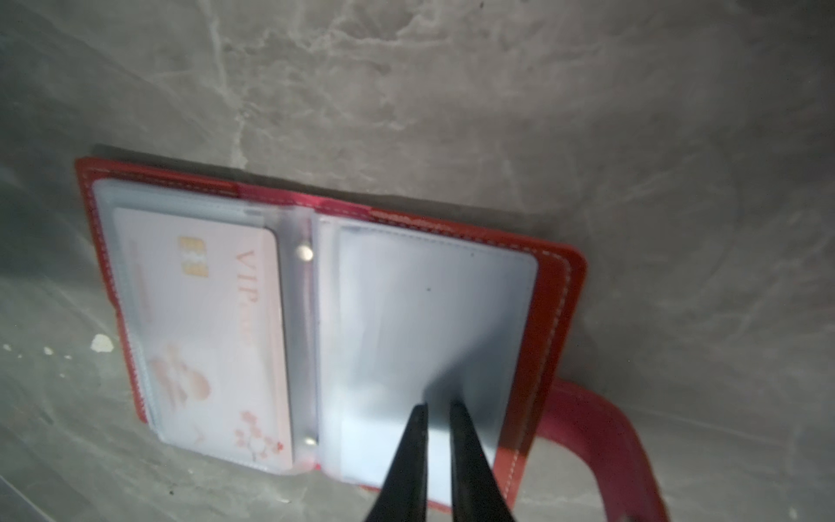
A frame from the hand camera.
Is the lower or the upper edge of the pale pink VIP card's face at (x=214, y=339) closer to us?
Upper.
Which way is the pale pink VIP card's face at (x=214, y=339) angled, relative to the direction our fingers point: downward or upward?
Up.
